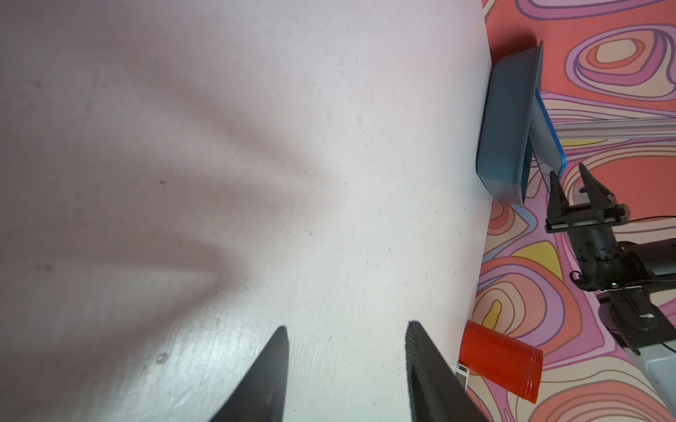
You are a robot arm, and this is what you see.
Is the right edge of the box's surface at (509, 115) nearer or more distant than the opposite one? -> Nearer.
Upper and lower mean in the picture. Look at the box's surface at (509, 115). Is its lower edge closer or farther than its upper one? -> Closer.
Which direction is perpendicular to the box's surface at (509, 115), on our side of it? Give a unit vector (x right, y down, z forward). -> x=-0.74, y=-0.15, z=-0.66
